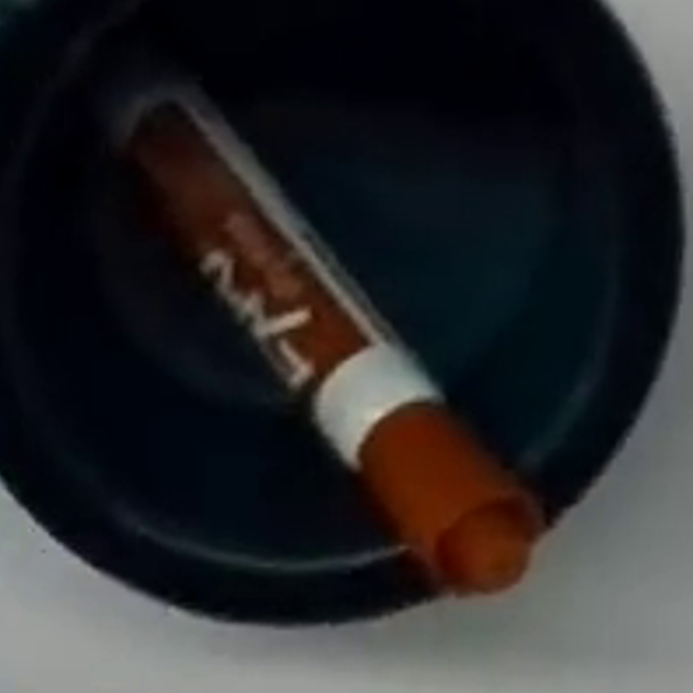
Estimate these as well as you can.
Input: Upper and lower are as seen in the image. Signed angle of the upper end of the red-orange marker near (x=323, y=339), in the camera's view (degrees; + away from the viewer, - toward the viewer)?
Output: 40
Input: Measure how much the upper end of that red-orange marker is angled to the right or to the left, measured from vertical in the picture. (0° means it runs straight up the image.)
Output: to the left by 38°
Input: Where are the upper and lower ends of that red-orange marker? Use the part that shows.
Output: (x=127, y=88) and (x=514, y=584)
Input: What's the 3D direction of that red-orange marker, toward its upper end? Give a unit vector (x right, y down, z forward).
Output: x=-0.48, y=-0.60, z=0.63
